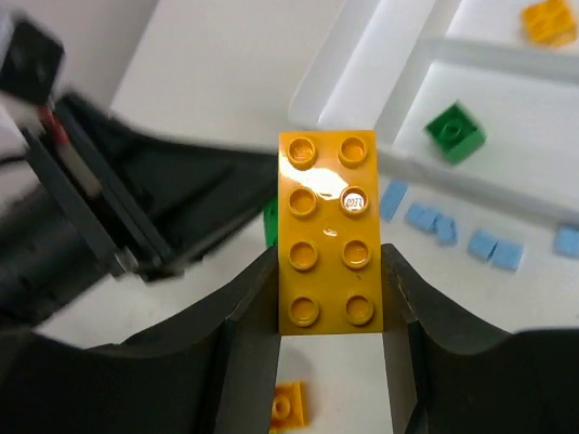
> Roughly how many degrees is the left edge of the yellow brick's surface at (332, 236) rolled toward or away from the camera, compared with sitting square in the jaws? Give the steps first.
Normal (right, down, forward): x=-0.13, y=-0.11, z=-0.99
Line between the fingertips: x=0.99, y=-0.01, z=-0.14
Result: 1° toward the camera
